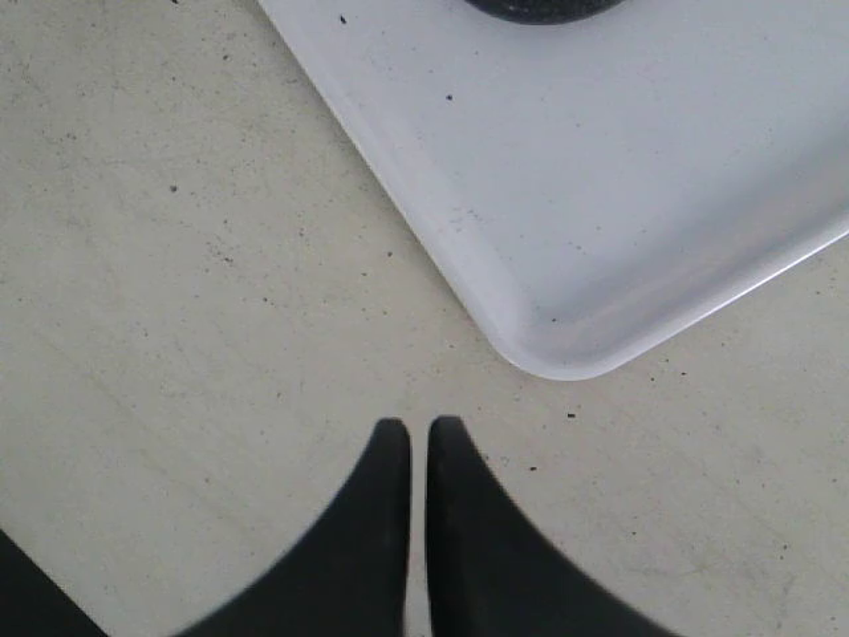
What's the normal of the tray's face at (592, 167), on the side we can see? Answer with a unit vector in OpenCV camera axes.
[-0.17, 0.19, -0.97]
